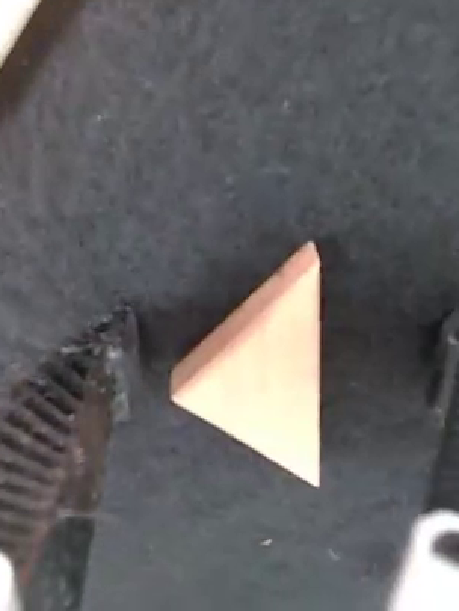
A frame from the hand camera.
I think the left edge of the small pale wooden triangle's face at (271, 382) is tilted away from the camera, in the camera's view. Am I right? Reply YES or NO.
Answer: NO
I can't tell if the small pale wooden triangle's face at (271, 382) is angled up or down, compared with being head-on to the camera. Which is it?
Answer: Down
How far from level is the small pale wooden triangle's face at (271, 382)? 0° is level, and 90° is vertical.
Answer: 4°
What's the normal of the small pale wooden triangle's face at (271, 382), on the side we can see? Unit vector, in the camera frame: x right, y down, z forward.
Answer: [0.08, 0.55, -0.83]
